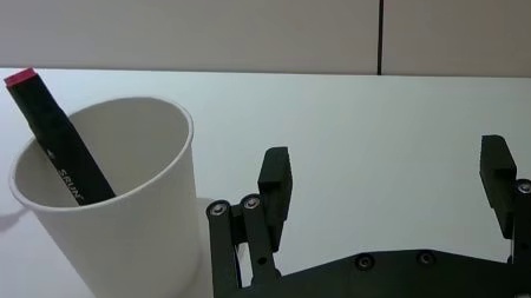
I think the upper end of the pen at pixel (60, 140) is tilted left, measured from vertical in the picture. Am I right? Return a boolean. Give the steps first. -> Ends: upper (17, 73); lower (103, 204)
Result: True
